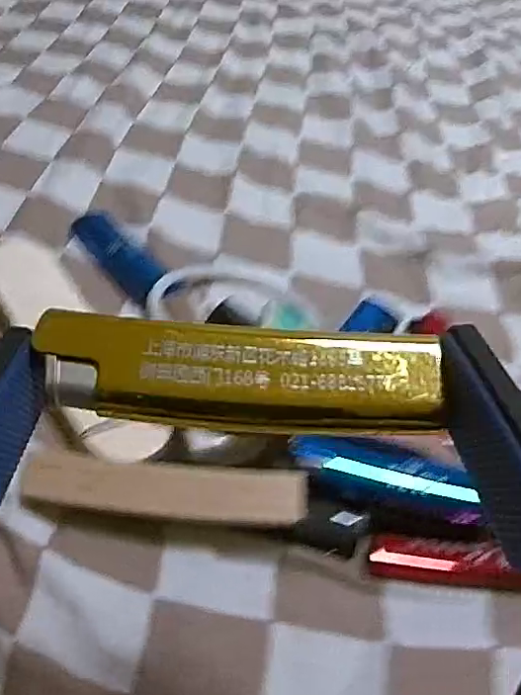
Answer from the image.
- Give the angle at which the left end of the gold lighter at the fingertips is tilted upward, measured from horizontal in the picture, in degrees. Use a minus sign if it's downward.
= 4
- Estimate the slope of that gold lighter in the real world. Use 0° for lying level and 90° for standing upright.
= 3°
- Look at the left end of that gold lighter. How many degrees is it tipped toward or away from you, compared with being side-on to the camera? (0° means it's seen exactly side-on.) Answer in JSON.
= {"direction": "toward", "degrees": 2}
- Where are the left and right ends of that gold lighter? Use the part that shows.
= (29, 358) and (444, 386)
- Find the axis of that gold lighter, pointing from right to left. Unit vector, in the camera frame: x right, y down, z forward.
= (-1.00, -0.07, -0.06)
